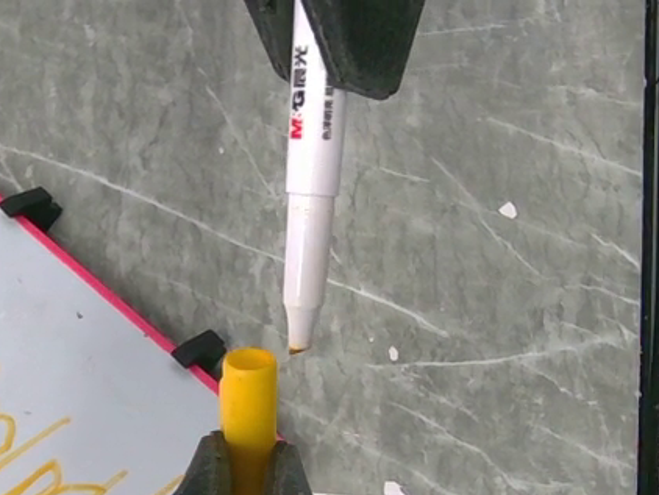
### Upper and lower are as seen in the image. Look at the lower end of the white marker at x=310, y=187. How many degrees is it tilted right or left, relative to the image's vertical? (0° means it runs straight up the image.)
2 degrees left

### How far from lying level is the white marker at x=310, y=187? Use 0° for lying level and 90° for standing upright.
27 degrees

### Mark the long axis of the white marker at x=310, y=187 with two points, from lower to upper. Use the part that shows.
x=304, y=352 and x=317, y=1

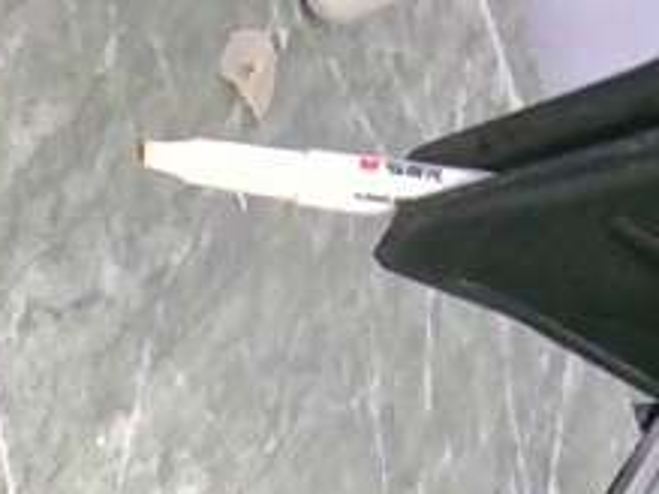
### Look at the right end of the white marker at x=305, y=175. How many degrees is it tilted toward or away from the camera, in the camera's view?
7 degrees away

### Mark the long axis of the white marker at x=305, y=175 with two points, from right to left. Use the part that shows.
x=484, y=193 and x=137, y=159

